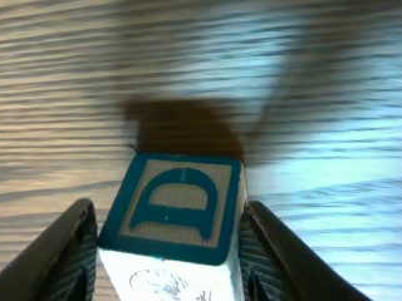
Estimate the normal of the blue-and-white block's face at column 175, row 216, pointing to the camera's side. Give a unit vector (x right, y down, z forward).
x=-0.11, y=-0.64, z=-0.76

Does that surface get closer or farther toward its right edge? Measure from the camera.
closer

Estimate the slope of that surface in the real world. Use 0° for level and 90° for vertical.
86°

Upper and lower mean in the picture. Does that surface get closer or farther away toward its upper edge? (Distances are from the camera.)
farther away

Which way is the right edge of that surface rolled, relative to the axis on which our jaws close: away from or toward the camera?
toward

